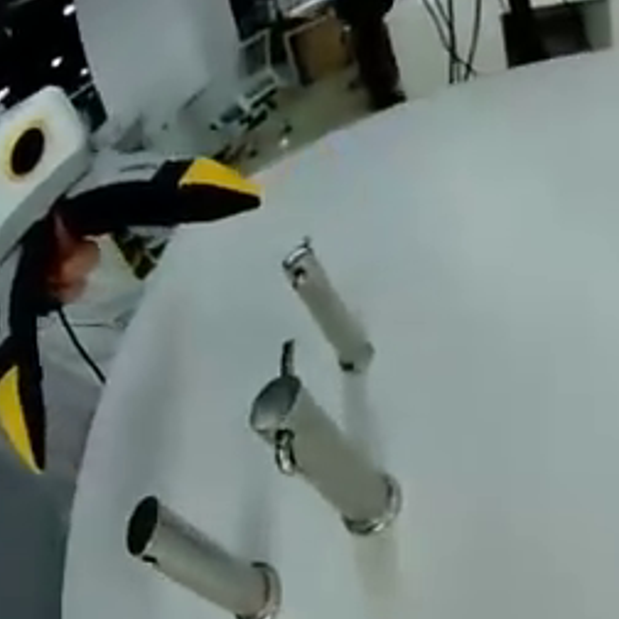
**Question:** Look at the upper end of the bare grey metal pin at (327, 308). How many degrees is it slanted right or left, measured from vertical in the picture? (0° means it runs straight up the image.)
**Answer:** left by 34°

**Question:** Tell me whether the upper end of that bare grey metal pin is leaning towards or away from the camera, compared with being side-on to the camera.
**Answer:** towards

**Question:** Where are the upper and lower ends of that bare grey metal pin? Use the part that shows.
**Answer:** (291, 250) and (367, 365)

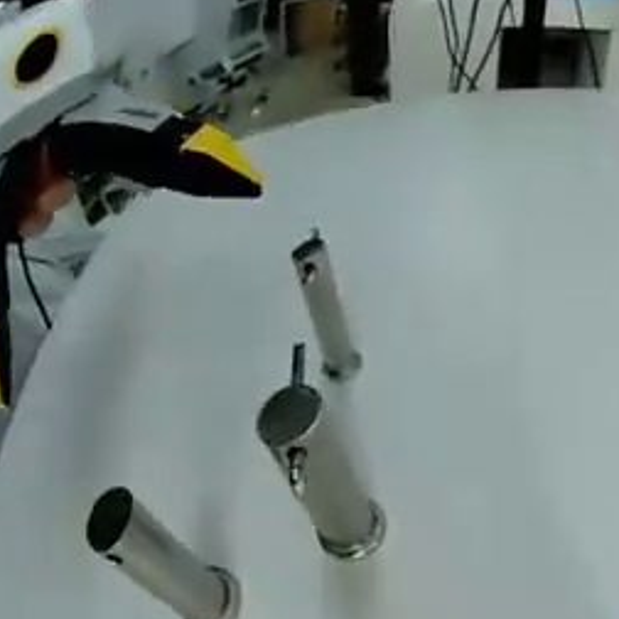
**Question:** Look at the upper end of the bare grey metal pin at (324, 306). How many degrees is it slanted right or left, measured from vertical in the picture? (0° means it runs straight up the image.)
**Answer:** left by 16°

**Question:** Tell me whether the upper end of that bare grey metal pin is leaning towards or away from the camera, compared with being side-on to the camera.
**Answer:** towards

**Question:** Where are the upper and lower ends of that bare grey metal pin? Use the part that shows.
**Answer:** (305, 233) and (347, 379)

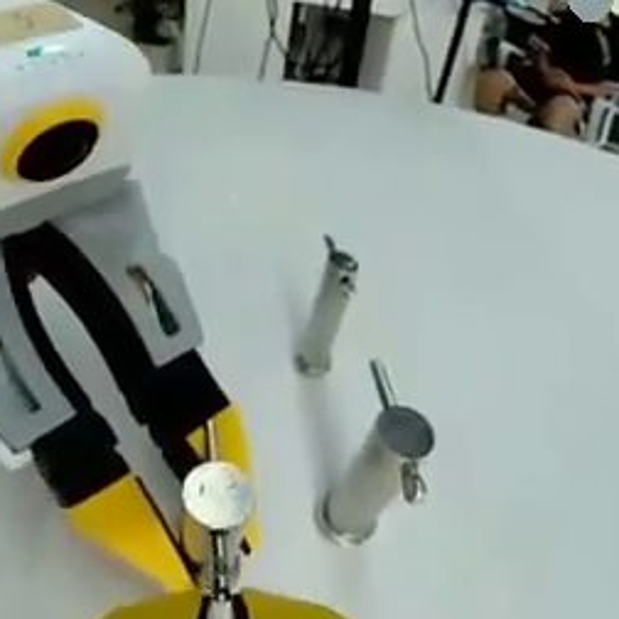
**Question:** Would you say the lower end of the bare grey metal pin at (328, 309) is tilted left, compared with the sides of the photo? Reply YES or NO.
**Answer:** YES

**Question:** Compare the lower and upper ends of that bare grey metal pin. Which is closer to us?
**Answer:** upper

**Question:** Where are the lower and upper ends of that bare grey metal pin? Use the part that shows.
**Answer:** (305, 375) and (349, 243)

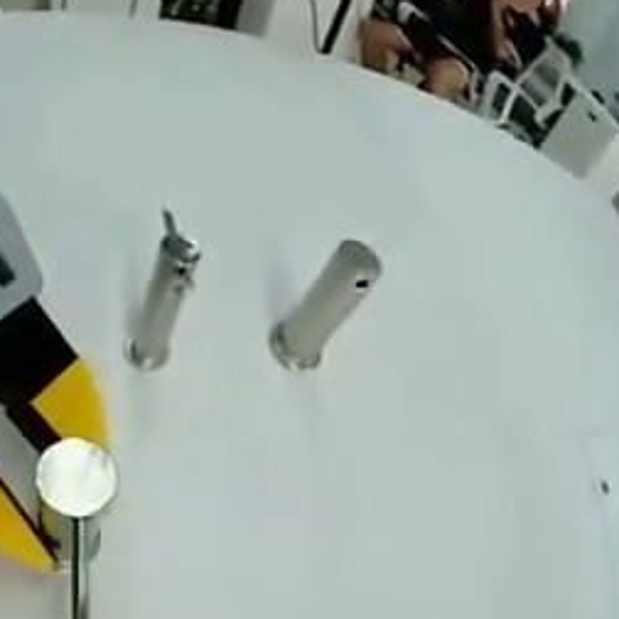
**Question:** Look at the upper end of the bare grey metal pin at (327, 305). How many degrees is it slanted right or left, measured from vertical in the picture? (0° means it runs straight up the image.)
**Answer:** right by 36°

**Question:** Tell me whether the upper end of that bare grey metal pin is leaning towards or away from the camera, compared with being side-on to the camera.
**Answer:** towards

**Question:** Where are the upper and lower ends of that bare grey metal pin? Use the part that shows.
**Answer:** (368, 247) and (283, 363)

